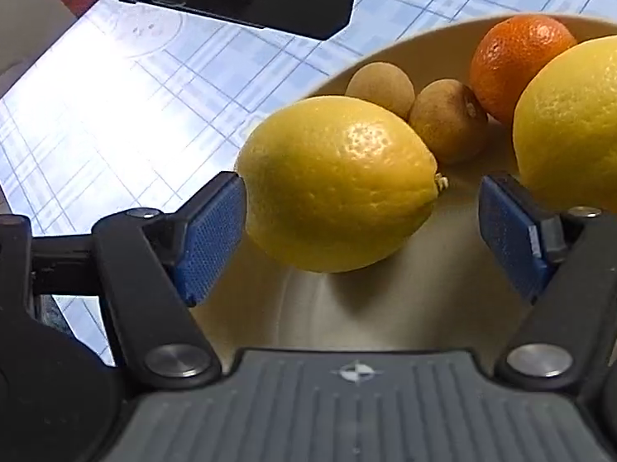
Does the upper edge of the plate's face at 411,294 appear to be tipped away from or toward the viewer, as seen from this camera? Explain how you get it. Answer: Normal (right, down, forward): [-0.42, -0.41, -0.81]
Result: Away from the viewer
